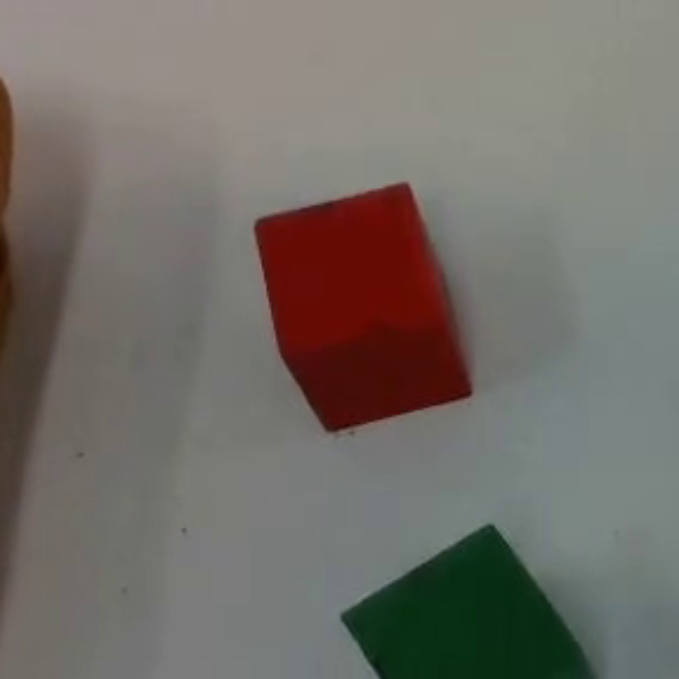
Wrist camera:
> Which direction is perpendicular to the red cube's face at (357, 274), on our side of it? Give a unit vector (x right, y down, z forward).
[-0.26, -0.52, -0.81]
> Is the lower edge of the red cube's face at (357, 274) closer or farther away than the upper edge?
closer
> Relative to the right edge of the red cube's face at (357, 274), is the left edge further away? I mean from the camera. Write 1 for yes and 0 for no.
1
